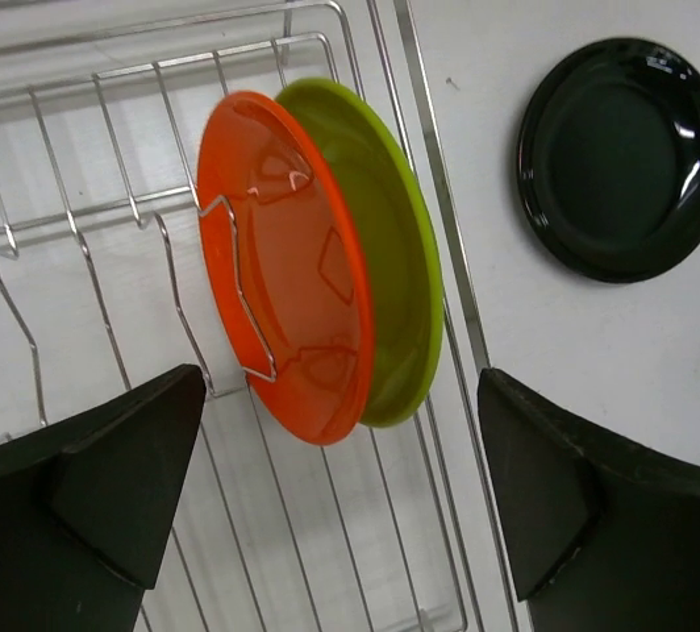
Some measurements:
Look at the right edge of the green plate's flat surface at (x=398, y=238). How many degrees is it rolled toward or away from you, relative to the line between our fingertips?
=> Toward by 55°.
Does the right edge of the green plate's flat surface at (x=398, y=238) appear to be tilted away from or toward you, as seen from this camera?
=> Toward.
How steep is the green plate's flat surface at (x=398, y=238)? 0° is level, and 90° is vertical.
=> 69°.
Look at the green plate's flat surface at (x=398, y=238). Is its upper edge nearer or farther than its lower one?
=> Nearer.
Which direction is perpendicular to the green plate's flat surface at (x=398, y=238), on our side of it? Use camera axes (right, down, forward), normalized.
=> x=-0.83, y=0.24, z=-0.50
